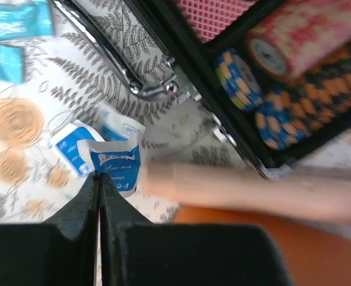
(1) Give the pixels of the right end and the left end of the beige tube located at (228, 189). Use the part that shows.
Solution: (350, 205) and (140, 177)
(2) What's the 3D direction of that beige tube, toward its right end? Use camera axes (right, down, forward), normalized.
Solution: (0.95, 0.14, 0.28)
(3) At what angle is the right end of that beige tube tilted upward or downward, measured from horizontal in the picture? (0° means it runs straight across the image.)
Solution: 8 degrees down
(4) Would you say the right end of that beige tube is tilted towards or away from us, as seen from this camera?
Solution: Away
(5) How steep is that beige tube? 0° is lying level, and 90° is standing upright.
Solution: 4 degrees
